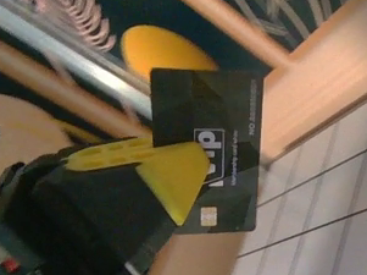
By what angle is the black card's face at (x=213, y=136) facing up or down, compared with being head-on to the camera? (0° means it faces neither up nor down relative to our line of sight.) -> 13° down.
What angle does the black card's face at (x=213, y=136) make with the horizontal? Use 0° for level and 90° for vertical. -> 88°.
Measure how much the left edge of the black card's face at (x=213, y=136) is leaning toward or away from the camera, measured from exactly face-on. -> 8° toward the camera.
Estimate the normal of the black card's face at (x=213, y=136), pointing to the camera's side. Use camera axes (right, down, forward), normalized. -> [0.08, 0.22, -0.97]
